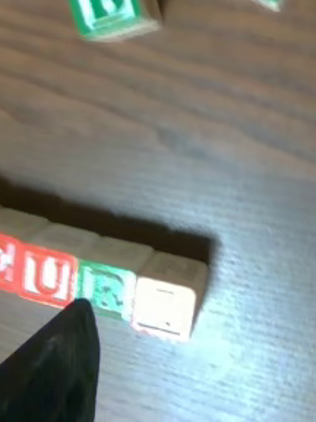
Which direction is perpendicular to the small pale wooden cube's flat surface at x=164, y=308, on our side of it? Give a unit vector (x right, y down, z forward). (-0.26, 0.32, -0.91)
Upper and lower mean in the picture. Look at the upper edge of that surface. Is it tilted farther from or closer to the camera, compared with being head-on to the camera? Closer.
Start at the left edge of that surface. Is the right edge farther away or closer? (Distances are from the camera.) Closer.
